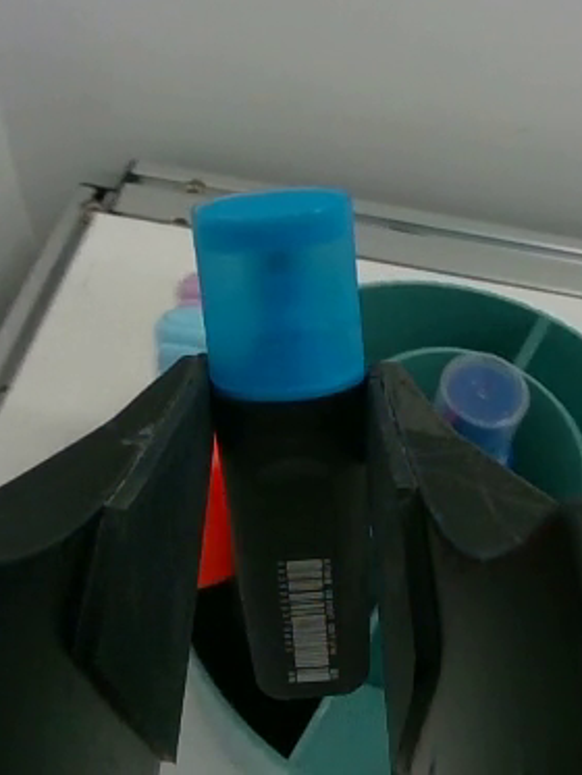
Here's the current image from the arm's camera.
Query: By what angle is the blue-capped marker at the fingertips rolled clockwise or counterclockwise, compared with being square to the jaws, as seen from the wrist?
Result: counterclockwise by 3°
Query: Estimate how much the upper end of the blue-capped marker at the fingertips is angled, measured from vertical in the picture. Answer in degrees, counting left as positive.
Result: 4
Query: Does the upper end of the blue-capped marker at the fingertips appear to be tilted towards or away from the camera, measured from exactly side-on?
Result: towards the camera
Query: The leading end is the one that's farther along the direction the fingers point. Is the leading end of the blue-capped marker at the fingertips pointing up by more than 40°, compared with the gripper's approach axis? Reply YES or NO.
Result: YES
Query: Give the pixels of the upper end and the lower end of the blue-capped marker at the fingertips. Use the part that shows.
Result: (271, 190) and (309, 696)
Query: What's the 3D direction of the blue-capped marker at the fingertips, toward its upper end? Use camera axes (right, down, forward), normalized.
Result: (-0.07, -0.89, -0.44)
